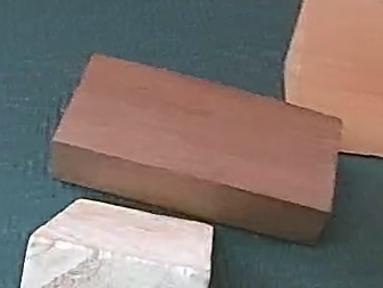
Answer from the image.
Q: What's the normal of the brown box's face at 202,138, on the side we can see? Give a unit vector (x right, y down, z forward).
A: x=0.13, y=-0.61, z=-0.78
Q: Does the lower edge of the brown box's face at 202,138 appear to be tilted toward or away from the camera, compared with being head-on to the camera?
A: toward
